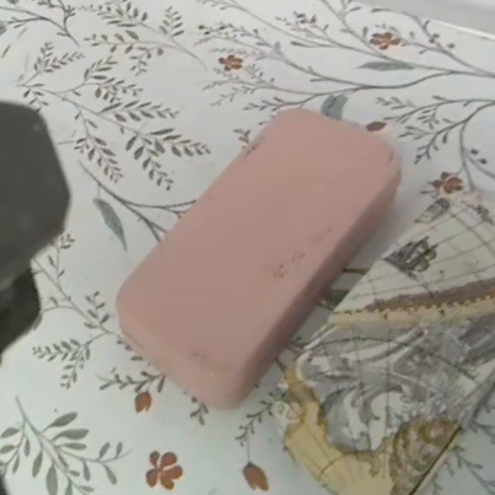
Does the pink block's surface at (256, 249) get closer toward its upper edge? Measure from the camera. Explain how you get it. Normal (right, down, forward): [-0.03, -0.60, -0.80]
Result: No
